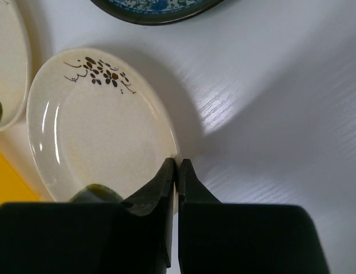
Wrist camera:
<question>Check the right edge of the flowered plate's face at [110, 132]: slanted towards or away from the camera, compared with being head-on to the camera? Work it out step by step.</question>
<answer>Normal (right, down, forward): [-0.41, 0.28, -0.87]
Result: towards the camera</answer>
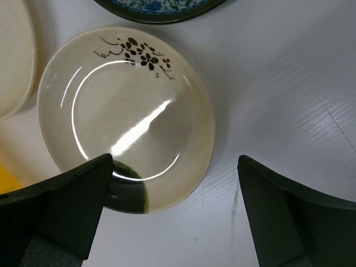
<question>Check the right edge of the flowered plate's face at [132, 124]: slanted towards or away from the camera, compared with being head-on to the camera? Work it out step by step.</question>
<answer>Normal (right, down, forward): [-0.24, 0.29, -0.93]
Result: towards the camera</answer>
